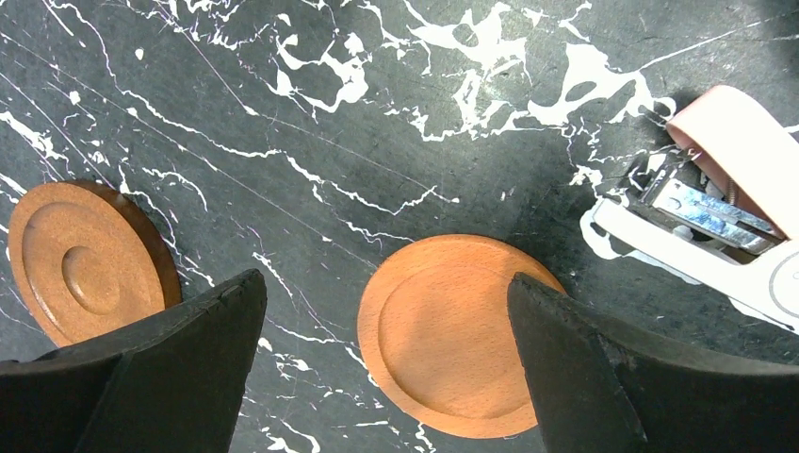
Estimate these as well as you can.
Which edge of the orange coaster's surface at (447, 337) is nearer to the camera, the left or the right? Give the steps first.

Normal (right, down, forward): [-0.26, 0.26, -0.93]
Result: Right

